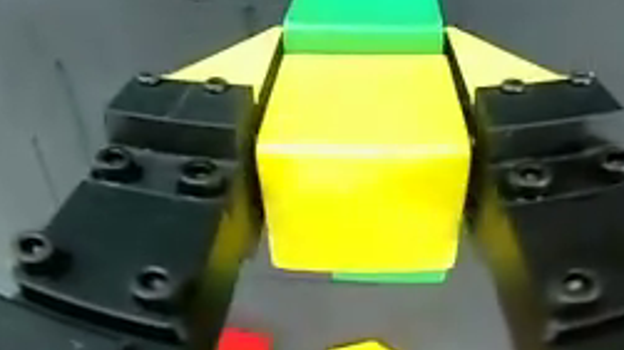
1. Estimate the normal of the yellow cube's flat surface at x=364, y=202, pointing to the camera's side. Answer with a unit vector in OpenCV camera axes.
(-0.12, 0.65, -0.75)
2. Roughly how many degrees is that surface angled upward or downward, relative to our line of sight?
44 degrees down
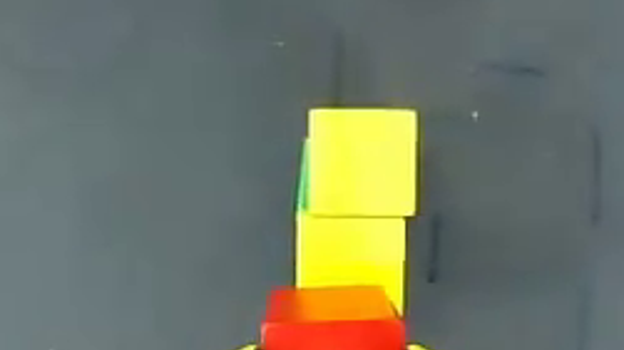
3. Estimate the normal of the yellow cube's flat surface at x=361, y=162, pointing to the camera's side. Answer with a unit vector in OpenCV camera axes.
(-0.02, 0.01, -1.00)
